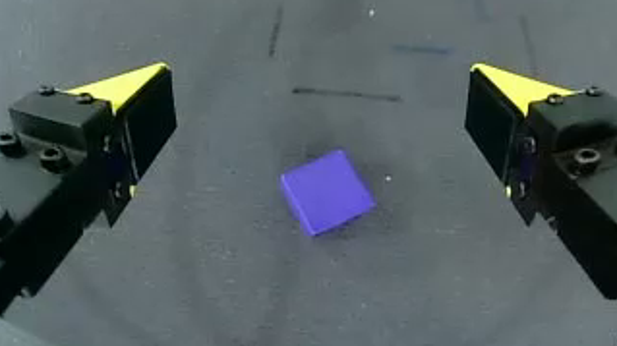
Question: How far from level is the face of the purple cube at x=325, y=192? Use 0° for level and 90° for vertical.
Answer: 1 degree

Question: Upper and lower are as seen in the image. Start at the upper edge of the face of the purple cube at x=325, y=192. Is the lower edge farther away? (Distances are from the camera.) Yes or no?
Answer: no

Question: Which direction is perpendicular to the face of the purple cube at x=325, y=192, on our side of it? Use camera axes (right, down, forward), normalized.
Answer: [0.05, -0.21, -0.98]

